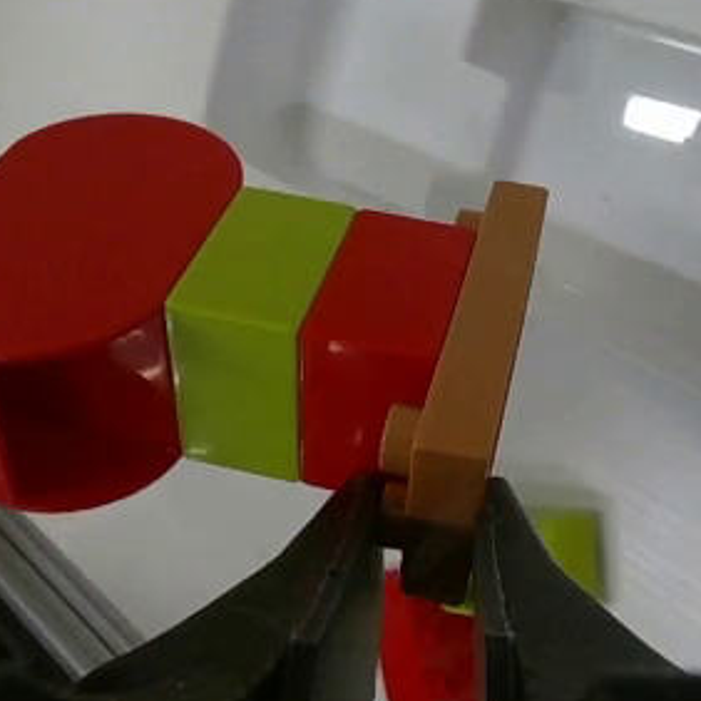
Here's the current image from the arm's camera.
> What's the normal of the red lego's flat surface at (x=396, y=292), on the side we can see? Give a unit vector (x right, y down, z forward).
x=0.06, y=-0.74, z=-0.67
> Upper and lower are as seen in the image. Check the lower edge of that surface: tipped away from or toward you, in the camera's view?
Toward
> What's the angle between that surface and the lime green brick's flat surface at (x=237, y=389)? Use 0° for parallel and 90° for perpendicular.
87 degrees
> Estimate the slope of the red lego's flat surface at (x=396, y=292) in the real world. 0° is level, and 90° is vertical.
67 degrees
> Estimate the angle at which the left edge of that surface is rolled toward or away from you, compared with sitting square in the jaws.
8 degrees toward
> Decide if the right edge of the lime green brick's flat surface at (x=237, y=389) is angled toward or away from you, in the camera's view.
Toward
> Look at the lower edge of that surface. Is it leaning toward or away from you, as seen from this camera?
Away
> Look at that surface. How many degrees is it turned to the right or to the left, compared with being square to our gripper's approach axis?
9 degrees left
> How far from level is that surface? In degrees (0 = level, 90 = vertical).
43 degrees
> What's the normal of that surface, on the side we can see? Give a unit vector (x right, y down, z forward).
x=-0.25, y=0.60, z=-0.76
